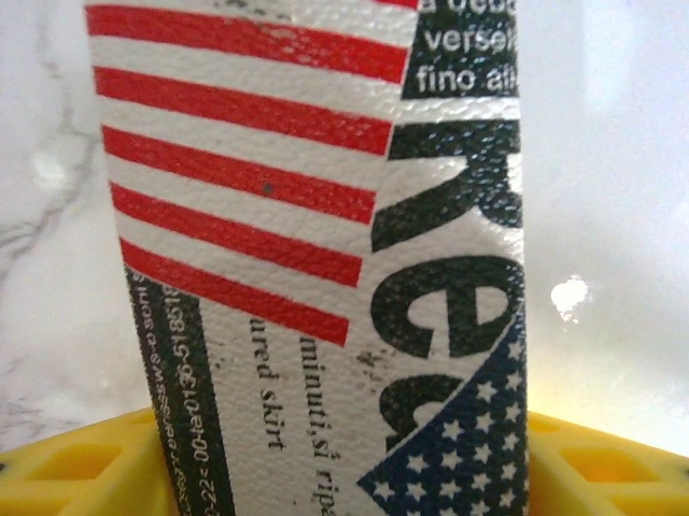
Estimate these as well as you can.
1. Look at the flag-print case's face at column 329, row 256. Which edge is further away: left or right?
the left edge
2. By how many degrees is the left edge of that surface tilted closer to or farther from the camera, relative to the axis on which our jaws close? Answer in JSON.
{"direction": "farther", "degrees": 6}
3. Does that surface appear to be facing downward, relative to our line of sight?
yes
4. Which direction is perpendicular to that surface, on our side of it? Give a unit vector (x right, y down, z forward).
(-0.11, 0.19, -0.98)
